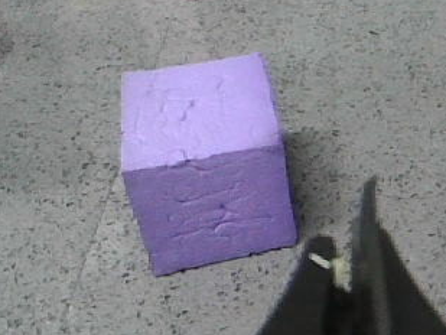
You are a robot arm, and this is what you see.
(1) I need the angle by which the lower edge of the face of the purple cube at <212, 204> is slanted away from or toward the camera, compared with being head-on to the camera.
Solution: 45° away from the camera
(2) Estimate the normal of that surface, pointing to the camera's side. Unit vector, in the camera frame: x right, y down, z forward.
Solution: x=0.11, y=0.66, z=-0.74
